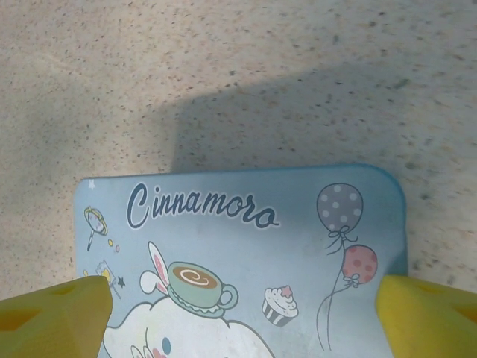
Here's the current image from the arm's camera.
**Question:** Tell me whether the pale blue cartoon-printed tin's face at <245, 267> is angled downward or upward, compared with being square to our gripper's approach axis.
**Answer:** Upward

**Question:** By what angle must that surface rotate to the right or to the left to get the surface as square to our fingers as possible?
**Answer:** Turn it to the right by 29°

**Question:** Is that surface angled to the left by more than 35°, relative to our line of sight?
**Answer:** No

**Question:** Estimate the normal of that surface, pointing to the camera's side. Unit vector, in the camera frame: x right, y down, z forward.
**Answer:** x=-0.45, y=-0.02, z=-0.89

